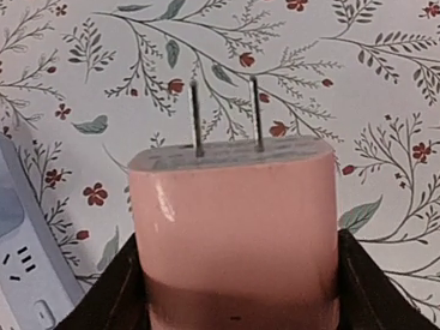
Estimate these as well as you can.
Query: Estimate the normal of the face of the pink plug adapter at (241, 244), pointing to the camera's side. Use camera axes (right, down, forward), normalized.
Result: x=0.00, y=0.18, z=-0.98
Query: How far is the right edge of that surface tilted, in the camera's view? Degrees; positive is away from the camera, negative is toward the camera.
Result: 3
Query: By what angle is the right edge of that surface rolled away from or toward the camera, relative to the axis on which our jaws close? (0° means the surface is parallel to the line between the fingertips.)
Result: 3 deg away from the camera
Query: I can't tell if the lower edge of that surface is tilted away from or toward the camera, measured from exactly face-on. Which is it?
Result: away from the camera
